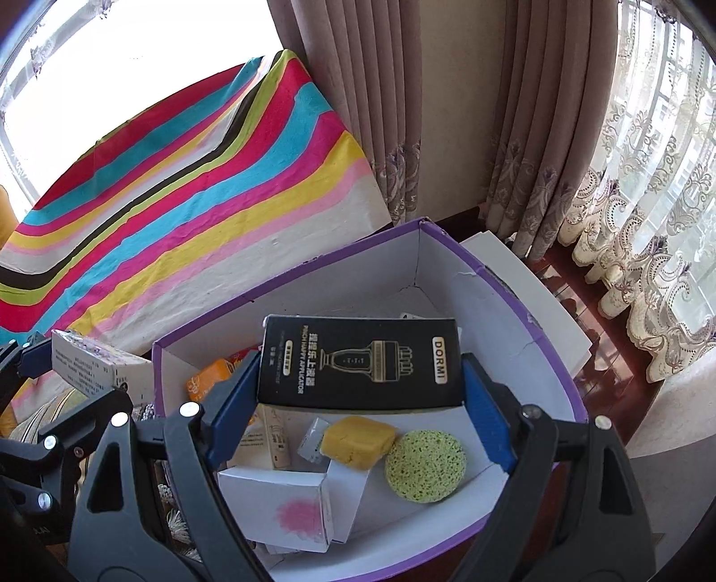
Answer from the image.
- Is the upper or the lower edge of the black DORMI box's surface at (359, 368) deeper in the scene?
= Upper.
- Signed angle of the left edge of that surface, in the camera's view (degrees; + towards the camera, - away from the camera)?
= 0
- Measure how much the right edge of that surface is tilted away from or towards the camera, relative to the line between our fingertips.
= Away by 1°.
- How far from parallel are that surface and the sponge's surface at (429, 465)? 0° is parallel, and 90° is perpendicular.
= 7°.
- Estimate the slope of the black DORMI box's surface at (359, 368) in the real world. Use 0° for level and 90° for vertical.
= 7°.
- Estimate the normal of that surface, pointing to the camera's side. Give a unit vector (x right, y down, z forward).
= [0.00, -0.48, -0.88]
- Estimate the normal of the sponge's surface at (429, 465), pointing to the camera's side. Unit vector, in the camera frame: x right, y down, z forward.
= [-0.11, -0.52, -0.84]
